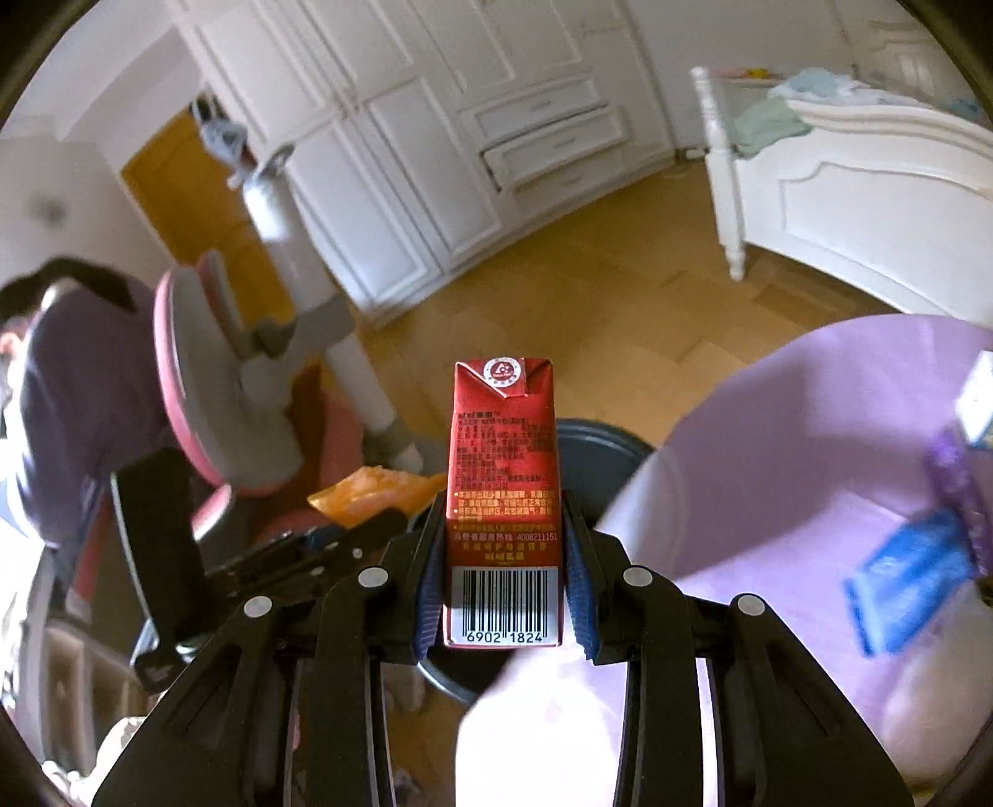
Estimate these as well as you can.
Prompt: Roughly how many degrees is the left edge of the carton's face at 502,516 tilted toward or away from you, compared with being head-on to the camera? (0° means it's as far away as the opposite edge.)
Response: 1° away

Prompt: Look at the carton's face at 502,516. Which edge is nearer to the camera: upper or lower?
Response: lower

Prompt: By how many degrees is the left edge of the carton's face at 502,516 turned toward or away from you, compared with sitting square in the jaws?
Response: 2° away

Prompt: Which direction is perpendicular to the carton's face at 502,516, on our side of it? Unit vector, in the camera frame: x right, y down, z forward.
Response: [-0.03, -0.44, -0.90]

